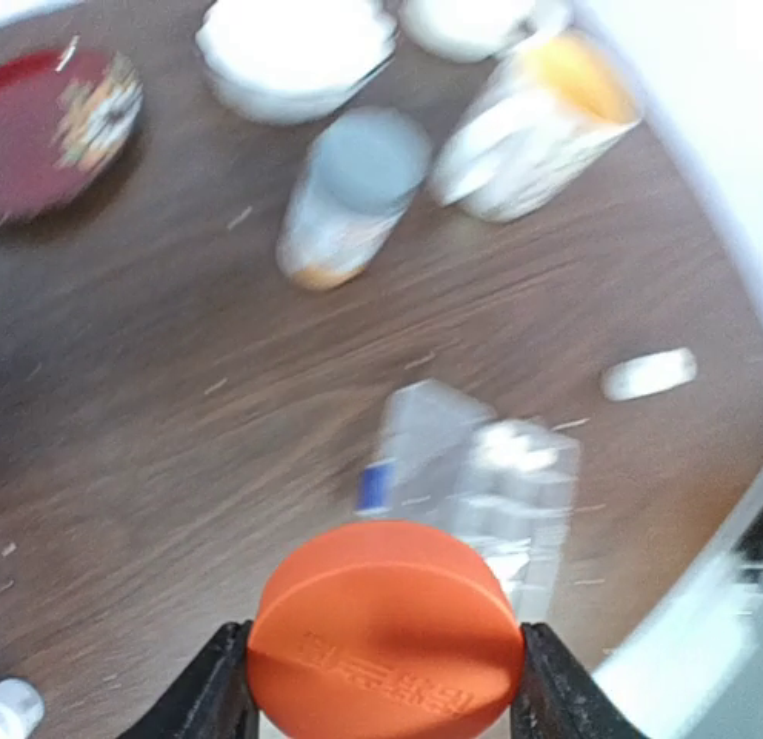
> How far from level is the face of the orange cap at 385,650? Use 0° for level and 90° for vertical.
27 deg.
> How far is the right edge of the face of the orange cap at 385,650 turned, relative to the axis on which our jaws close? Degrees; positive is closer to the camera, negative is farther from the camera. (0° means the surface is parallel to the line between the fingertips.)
2
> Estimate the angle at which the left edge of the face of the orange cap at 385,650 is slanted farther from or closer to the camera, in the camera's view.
2 deg farther from the camera.
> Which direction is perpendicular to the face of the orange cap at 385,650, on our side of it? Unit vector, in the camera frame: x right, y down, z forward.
x=-0.04, y=0.07, z=-1.00
